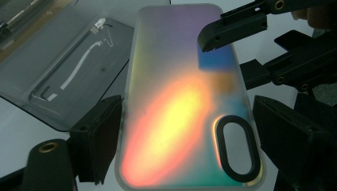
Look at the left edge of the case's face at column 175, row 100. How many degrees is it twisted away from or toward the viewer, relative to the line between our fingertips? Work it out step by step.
Normal (right, down, forward): x=-0.02, y=-0.50, z=-0.87
Line between the fingertips: x=1.00, y=0.00, z=0.00
Result: away by 1 degree
